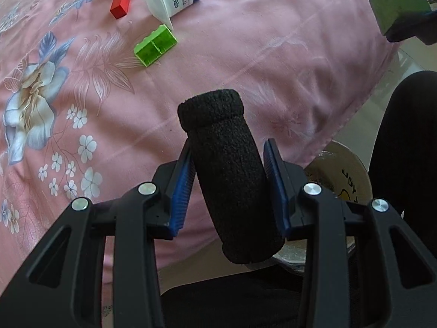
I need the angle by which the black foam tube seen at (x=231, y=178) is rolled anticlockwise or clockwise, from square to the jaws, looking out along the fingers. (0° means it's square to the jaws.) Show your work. Ends: upper (x=204, y=93); lower (x=260, y=262)
Axis, lower to upper (right, down, forward): x=-0.30, y=-0.95, z=-0.06
Fingers: x=0.04, y=-0.56, z=0.83
Result: anticlockwise by 20 deg
